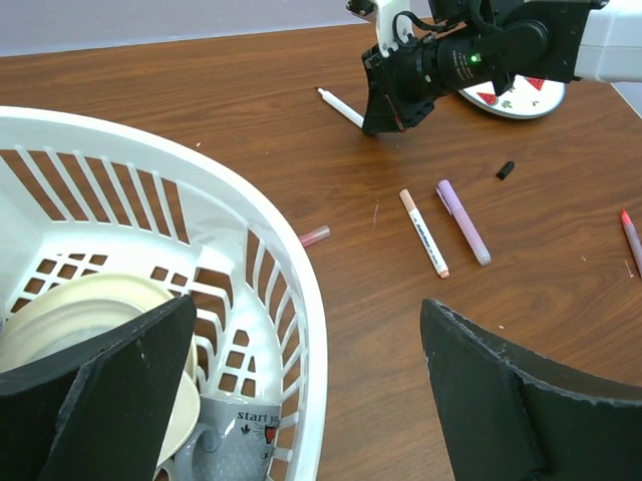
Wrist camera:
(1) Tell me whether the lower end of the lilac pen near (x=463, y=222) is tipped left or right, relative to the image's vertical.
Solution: right
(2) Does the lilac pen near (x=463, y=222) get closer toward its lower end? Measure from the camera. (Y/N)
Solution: Y
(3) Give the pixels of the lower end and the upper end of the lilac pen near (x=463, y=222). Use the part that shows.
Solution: (x=488, y=264) and (x=439, y=181)
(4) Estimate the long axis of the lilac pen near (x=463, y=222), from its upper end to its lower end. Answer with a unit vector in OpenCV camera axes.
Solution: [0.35, 0.85, -0.40]
